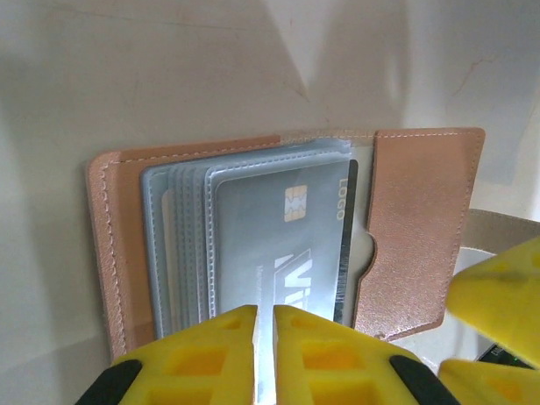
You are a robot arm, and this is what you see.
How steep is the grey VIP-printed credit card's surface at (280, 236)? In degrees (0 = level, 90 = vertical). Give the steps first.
Normal (right, down, forward): [0.62, 0.27, -0.73]
Up: [0.60, 0.28, -0.75]
Result: 2°

